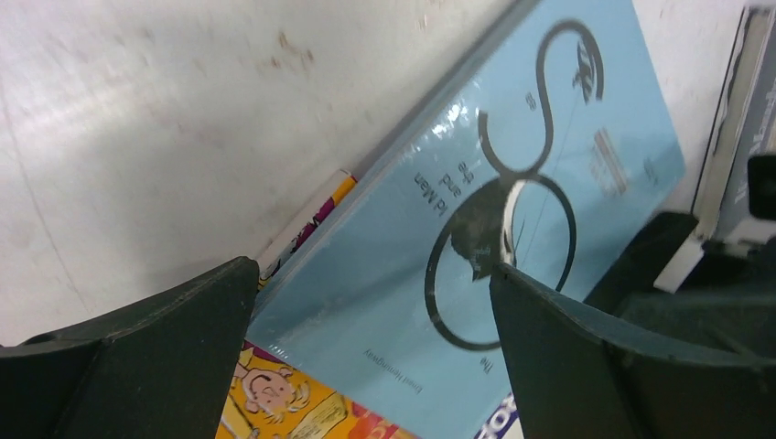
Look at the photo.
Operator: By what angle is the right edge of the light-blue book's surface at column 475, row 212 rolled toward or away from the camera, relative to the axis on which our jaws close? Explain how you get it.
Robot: Normal (right, down, forward): (0.45, 0.23, -0.86)
Line between the fingertips: (1.00, 0.01, -0.01)
Result: 27° away from the camera
